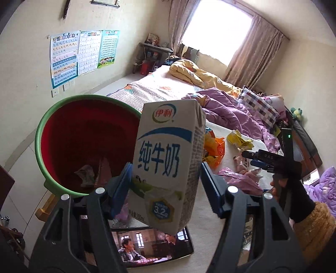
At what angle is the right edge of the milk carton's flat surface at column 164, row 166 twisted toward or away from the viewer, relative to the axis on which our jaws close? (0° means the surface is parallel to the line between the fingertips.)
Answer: toward by 25°
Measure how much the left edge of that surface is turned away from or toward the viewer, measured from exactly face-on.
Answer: away by 25°
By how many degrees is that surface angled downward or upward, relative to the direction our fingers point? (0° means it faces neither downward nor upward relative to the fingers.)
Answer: up by 28°
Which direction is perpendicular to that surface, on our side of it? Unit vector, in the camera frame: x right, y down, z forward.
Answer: [-0.41, -0.17, -0.90]
